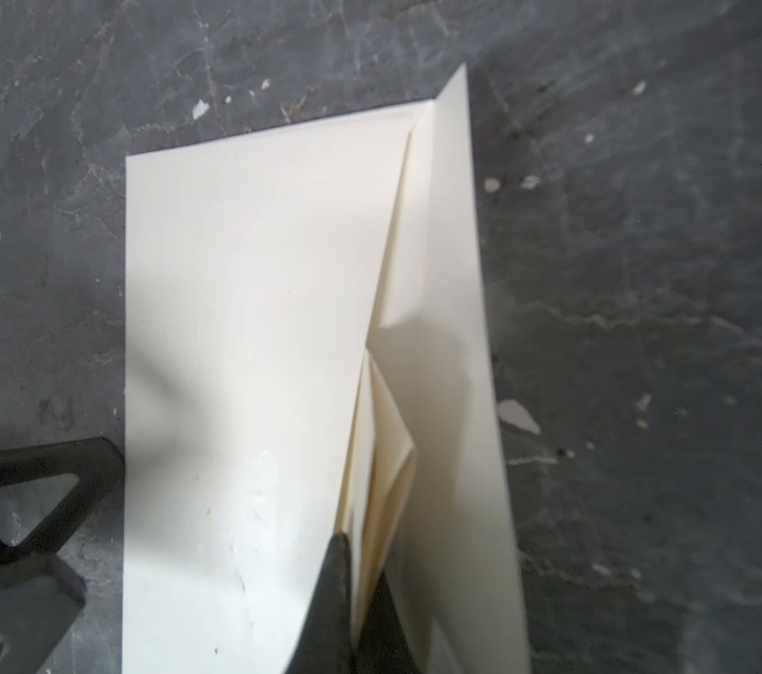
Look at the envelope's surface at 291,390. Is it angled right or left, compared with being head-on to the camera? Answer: Left
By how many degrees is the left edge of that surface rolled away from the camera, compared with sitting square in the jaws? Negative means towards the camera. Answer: 27
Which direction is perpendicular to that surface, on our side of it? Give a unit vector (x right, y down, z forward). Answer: x=-0.38, y=0.04, z=-0.92
